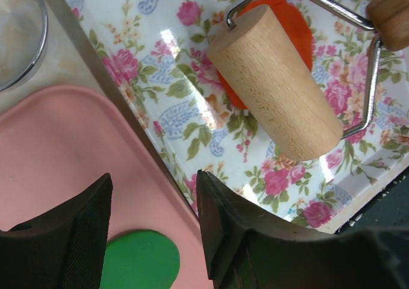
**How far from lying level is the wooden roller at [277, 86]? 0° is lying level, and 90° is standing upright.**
3°

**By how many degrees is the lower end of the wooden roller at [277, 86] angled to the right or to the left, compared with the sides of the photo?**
34° right

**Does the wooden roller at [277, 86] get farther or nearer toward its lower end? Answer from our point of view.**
farther

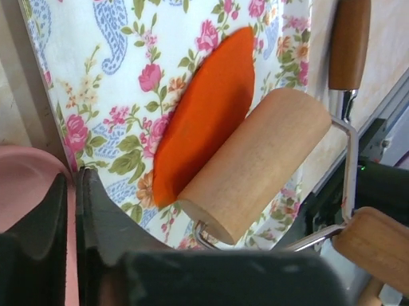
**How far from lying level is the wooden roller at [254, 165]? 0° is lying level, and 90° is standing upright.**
7°

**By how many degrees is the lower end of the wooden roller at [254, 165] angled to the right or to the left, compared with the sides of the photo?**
38° left

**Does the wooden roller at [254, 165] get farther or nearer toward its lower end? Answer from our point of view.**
nearer

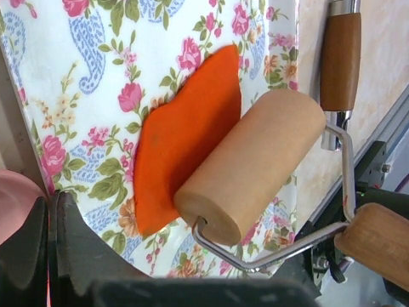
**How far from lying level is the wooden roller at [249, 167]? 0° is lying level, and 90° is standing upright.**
6°

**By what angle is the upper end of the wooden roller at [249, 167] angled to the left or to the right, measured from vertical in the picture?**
39° right

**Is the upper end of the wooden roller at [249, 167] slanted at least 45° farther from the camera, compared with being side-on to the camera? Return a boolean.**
false

